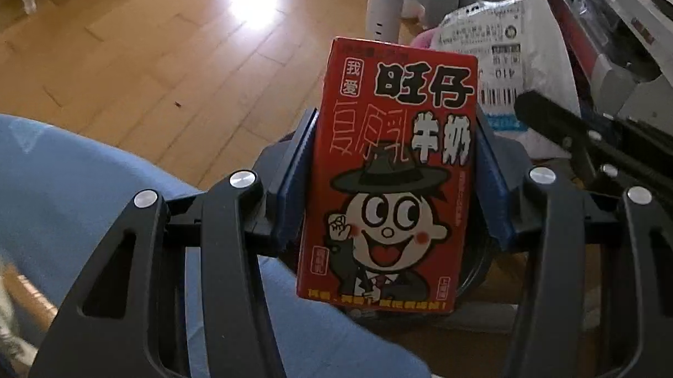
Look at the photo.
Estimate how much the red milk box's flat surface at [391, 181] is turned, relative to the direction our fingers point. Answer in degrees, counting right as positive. 2
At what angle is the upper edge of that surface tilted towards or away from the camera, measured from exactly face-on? 5° towards.
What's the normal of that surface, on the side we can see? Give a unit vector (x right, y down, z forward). x=-0.12, y=0.11, z=-0.99
